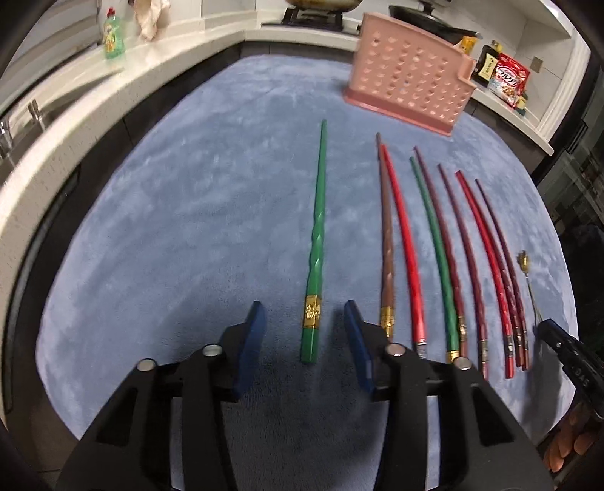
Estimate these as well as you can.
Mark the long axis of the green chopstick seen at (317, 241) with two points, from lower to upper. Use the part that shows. (308, 363) and (323, 119)
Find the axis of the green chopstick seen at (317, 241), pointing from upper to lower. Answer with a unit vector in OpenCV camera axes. x=-0.09, y=0.85, z=-0.52
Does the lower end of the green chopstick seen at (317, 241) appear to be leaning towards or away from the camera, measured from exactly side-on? towards
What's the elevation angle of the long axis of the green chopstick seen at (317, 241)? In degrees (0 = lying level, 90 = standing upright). 0°
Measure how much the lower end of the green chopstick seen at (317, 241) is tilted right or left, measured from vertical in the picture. left by 4°
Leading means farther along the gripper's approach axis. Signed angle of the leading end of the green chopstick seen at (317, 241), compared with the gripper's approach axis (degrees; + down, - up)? -43
